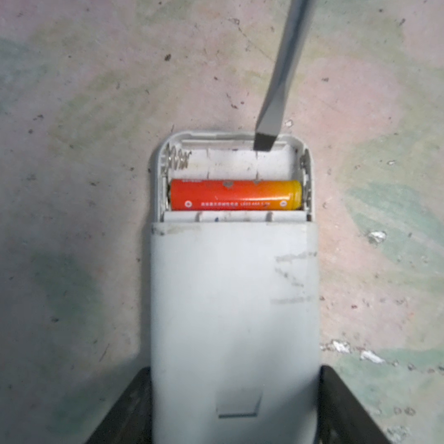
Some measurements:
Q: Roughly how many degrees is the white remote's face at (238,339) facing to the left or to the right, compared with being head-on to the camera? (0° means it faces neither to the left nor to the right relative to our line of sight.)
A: 6 degrees right
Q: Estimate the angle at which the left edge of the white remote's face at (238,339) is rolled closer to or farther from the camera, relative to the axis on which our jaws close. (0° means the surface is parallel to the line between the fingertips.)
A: 4 degrees closer
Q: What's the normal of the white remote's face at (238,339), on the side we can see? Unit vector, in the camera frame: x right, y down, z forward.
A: x=0.05, y=-0.01, z=-1.00
